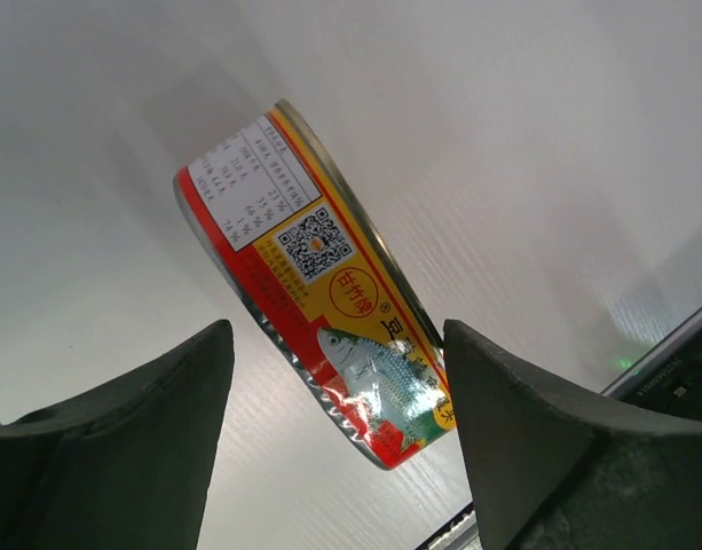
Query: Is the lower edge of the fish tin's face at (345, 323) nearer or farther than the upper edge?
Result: farther
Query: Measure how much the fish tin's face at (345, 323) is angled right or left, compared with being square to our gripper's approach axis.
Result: right by 12 deg
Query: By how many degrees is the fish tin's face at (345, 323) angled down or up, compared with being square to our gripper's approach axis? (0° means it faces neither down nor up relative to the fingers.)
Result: up by 38 deg
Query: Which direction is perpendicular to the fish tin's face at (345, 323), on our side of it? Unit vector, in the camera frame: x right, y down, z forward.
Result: (0.18, 0.20, -0.96)
